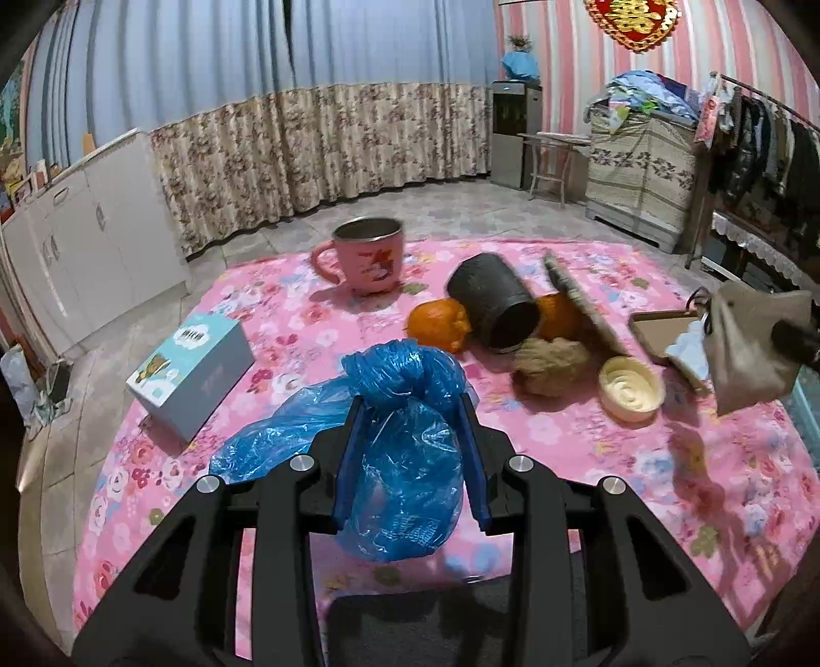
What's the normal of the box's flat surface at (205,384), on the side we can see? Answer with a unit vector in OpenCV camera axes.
[0.95, 0.13, -0.27]
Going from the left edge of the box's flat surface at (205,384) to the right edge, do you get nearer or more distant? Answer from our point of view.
More distant.
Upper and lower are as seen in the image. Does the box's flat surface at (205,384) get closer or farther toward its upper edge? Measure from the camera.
Closer.
